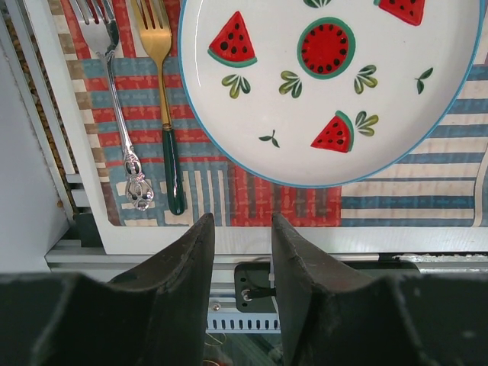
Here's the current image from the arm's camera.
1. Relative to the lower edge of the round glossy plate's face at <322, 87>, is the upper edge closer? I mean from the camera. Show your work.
Normal (right, down, forward): [-0.04, 0.45, -0.89]
Result: yes
